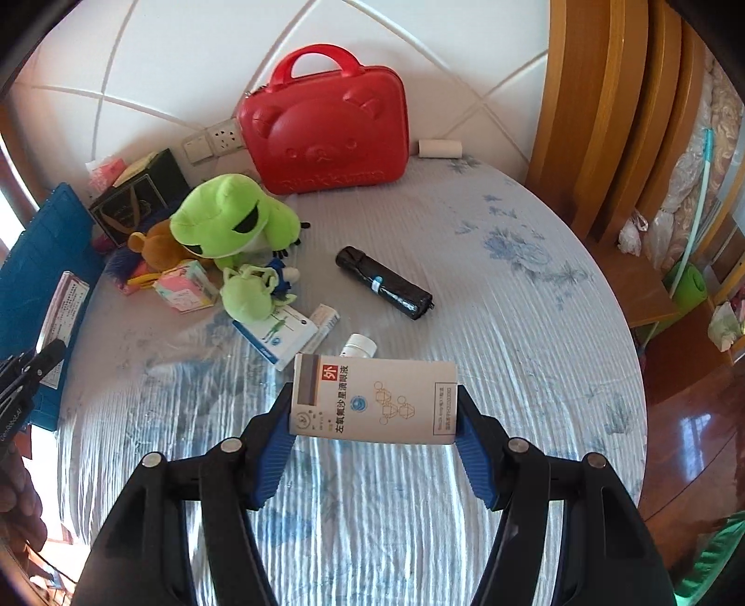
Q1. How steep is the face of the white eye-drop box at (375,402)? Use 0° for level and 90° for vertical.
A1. 12 deg

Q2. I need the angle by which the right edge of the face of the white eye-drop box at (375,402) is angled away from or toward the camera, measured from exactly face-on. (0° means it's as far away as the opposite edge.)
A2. toward by 2 deg

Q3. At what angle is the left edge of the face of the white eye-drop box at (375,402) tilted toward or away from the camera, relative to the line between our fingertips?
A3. away by 3 deg

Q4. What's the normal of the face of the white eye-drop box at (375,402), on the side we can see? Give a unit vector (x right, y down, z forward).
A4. x=-0.04, y=-0.39, z=-0.92

